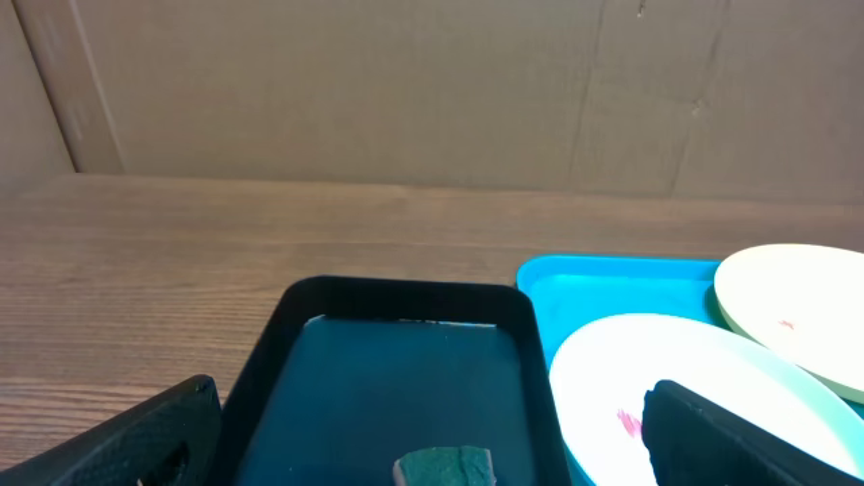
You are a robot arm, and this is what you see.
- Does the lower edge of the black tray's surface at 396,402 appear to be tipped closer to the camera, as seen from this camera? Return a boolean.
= true
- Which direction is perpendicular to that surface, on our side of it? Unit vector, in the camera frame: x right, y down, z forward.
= [0.02, -0.86, -0.52]
